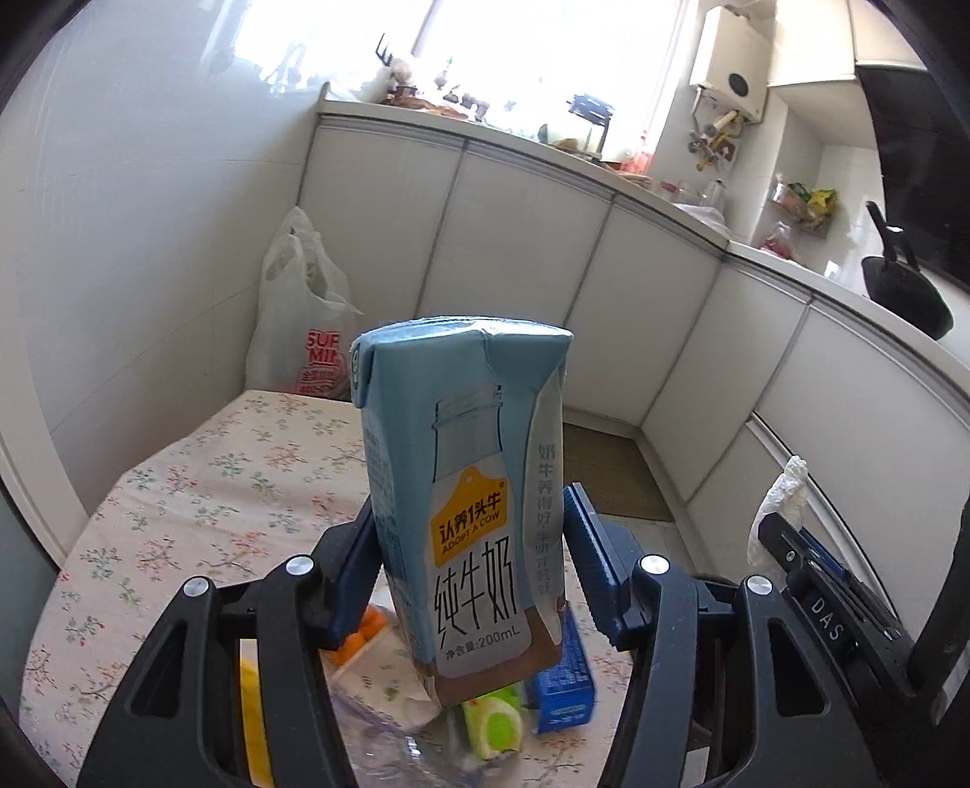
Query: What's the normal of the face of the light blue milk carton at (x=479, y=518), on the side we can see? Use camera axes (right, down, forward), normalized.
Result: (0.49, 0.06, -0.87)
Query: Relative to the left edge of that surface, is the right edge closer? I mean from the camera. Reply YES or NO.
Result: NO
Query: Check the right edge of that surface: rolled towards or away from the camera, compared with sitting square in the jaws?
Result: away
